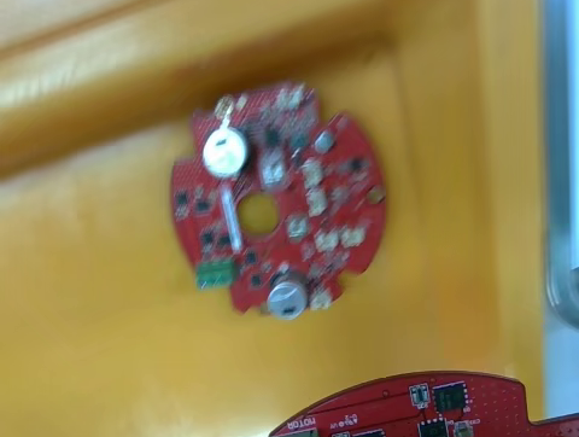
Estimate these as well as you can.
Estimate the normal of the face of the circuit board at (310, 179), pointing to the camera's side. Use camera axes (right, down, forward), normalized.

x=-0.02, y=0.18, z=-0.98

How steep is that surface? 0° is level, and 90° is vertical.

7 degrees

